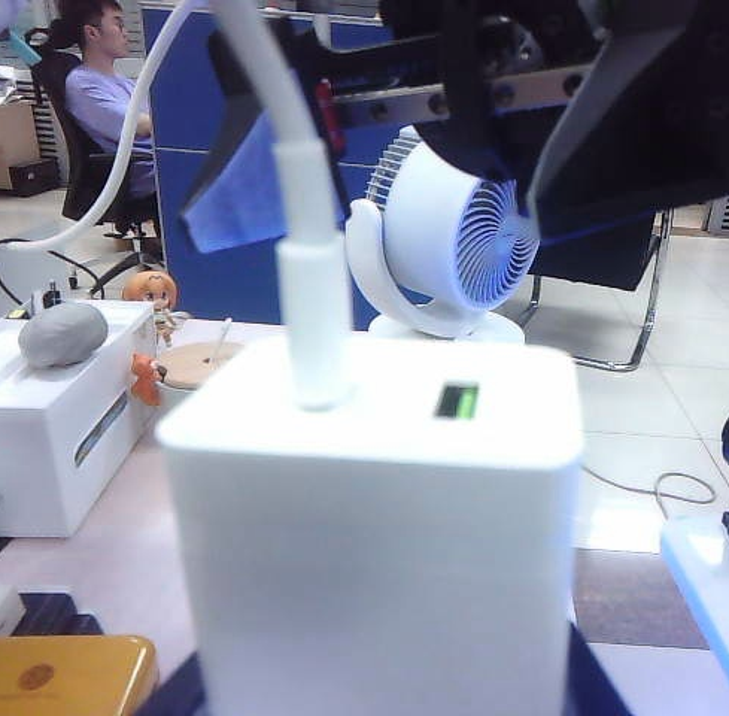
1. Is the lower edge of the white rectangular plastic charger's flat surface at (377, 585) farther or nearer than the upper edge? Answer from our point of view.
farther
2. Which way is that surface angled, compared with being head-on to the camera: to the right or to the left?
left
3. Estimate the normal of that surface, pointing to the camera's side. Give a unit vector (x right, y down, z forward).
[-0.20, 0.40, -0.89]
